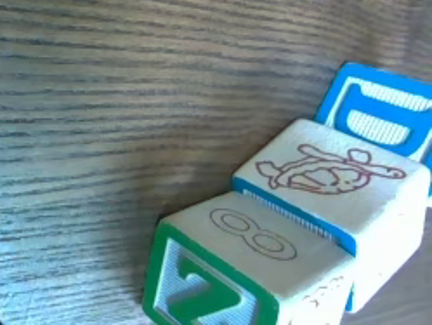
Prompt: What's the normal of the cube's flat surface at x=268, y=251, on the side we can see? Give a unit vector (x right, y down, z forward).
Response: x=0.21, y=-0.85, z=-0.48

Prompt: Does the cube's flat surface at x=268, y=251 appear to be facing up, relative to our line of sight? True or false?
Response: True

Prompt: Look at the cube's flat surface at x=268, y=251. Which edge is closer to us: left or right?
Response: Left

